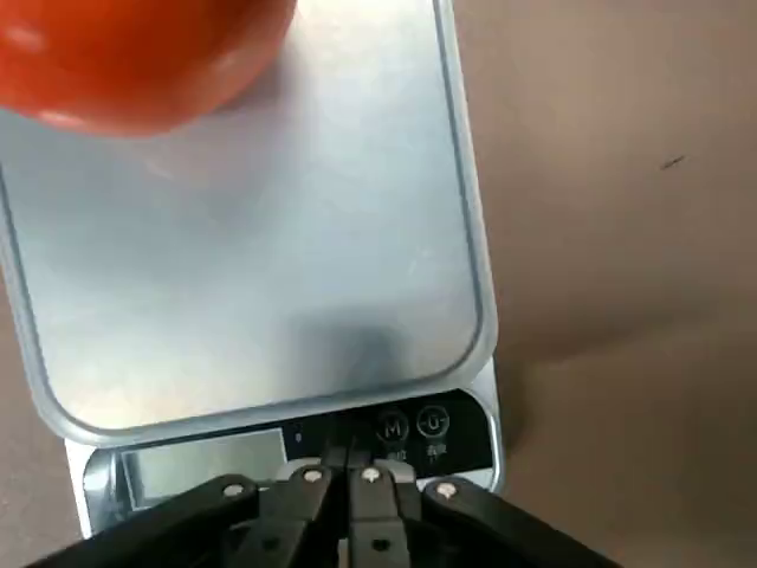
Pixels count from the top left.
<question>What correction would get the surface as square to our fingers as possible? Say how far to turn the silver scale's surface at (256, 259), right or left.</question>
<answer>turn it 5° left</answer>
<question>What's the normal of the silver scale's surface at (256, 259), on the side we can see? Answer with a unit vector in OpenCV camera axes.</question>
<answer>[0.06, 0.04, -1.00]</answer>
